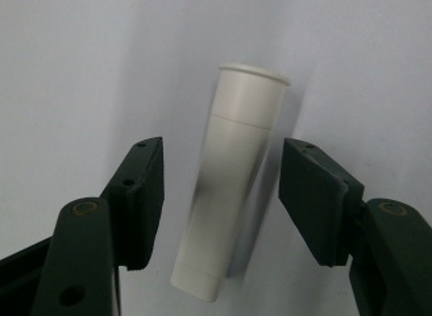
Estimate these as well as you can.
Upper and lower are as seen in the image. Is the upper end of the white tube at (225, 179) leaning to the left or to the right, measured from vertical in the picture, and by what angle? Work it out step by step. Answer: Ends: upper (254, 67); lower (194, 296)
Result: to the right by 14 degrees
